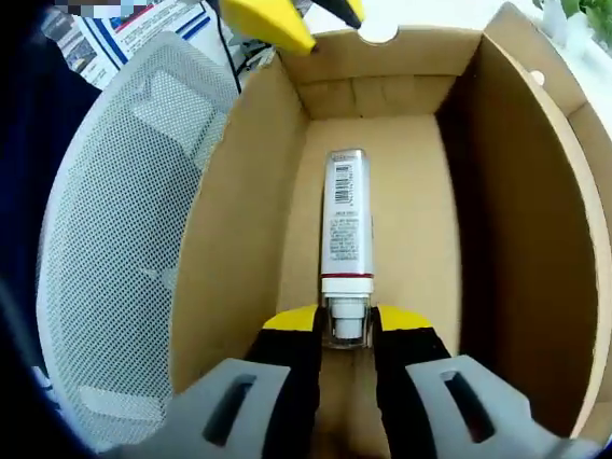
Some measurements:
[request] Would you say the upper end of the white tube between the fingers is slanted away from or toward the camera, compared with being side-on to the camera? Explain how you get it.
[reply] Ends: upper <345, 149>; lower <348, 348>
Axis, lower to upper (right, down, forward): (0.05, -0.95, 0.30)
Result: away
